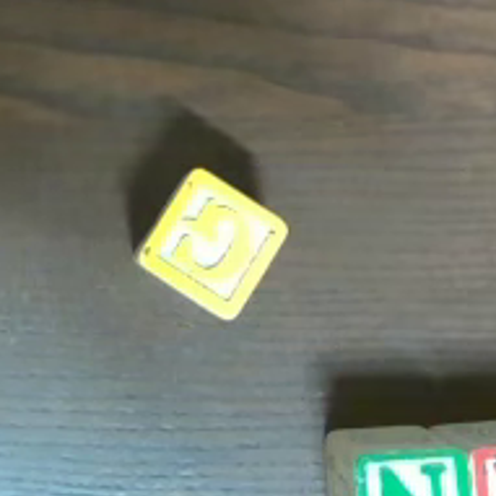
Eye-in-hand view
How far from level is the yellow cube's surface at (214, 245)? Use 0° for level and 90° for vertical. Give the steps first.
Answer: Normal (right, down, forward): x=0.17, y=-0.02, z=-0.98
Up: x=0.17, y=-0.01, z=-0.99
Result: 0 degrees
